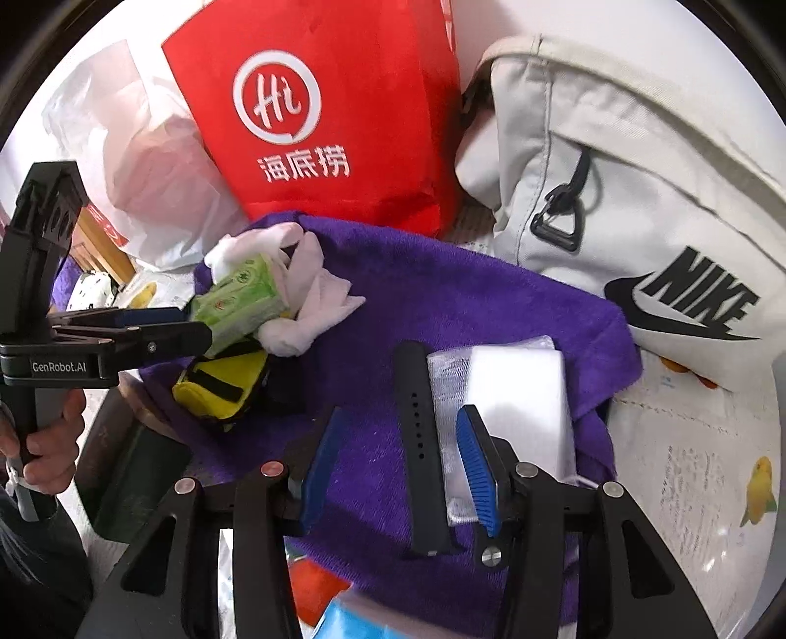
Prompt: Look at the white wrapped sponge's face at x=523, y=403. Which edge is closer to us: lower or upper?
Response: lower

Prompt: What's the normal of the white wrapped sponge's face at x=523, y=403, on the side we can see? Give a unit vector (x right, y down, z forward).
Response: (-0.28, -0.62, -0.73)

